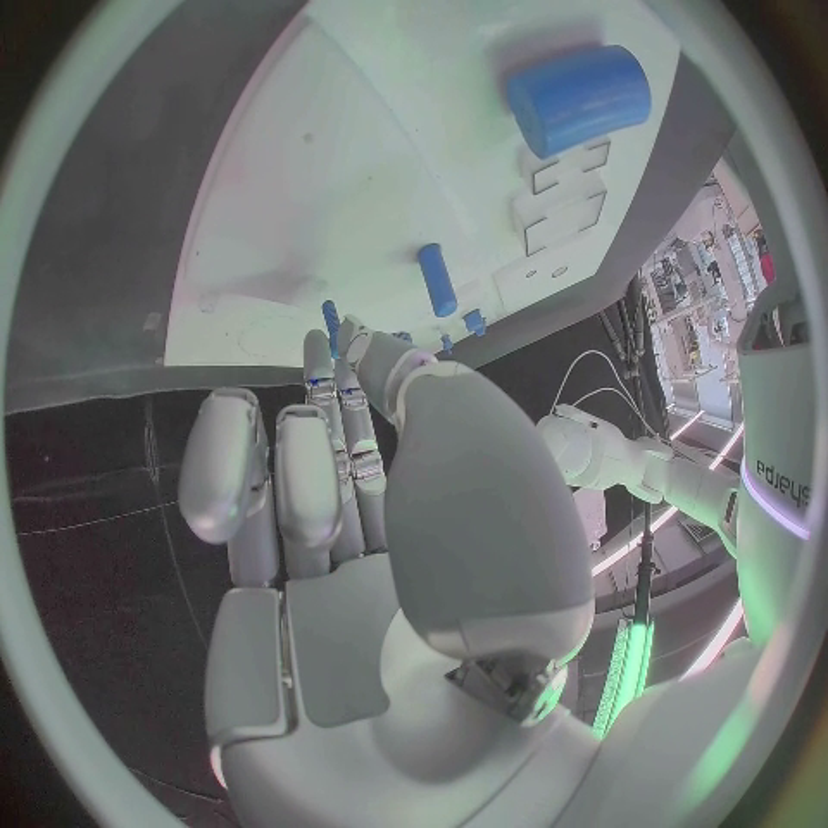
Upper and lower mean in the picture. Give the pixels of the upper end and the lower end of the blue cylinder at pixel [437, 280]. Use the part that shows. [425, 245] and [448, 315]
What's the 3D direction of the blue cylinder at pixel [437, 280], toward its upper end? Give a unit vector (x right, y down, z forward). (-0.28, -0.95, 0.11)
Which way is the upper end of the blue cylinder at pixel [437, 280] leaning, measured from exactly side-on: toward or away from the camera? Away
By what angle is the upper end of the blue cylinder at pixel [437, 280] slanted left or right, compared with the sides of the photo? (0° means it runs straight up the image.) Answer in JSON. {"direction": "left", "degrees": 18}
